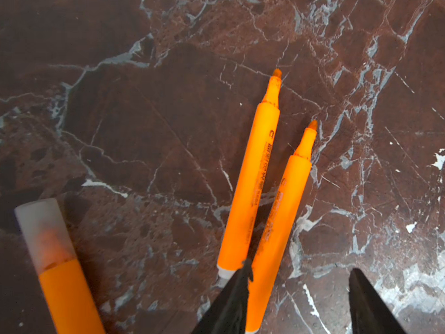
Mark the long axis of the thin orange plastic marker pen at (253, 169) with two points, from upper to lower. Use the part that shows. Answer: (277, 68) and (226, 279)
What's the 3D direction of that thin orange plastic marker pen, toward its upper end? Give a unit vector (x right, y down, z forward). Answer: [0.26, -0.97, 0.05]
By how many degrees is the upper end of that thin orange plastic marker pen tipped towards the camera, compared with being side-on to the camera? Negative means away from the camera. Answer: -5
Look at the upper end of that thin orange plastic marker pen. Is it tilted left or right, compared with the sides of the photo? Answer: Right.
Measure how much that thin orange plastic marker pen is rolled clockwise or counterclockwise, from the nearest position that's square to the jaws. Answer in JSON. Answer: {"direction": "clockwise", "degrees": 16}
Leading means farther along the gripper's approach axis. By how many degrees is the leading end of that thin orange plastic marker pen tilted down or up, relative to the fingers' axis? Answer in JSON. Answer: {"direction": "up", "degrees": 53}
